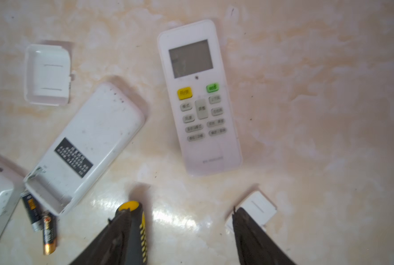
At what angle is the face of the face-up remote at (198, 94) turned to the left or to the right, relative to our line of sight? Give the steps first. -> Normal (right, down, forward): (0.06, 0.05, -1.00)
Result: 4° right
